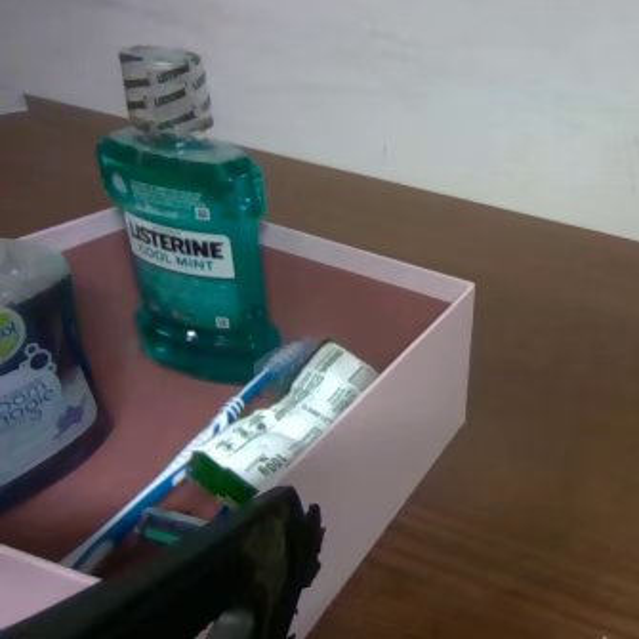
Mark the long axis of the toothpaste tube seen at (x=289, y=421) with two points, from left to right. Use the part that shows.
(x=211, y=494) and (x=359, y=355)
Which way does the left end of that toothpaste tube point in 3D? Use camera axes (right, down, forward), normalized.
x=-0.61, y=0.52, z=-0.60
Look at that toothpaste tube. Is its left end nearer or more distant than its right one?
nearer
